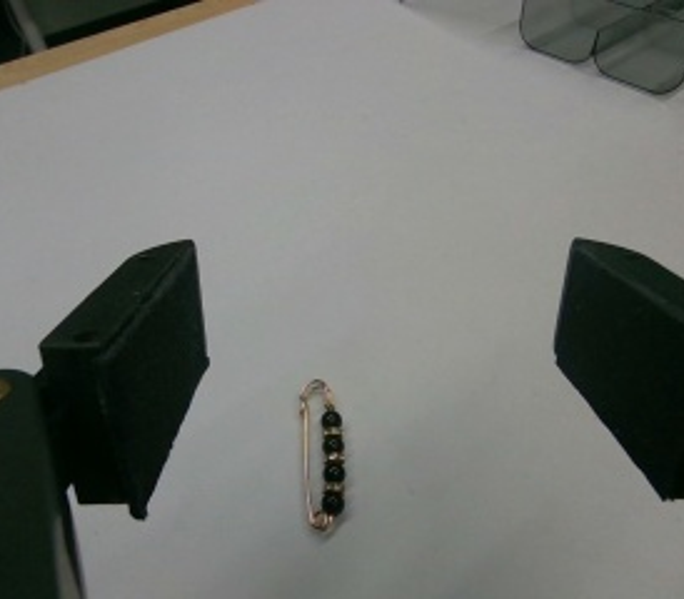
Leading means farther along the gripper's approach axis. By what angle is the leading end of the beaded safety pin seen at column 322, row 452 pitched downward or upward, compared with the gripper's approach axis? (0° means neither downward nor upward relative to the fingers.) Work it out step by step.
Ends: upper column 316, row 380; lower column 328, row 530
Axis, lower to upper (right, down, forward): (-0.09, -0.71, 0.70)
Fingers: (0.00, -0.30, 0.95)
Result: upward by 28°
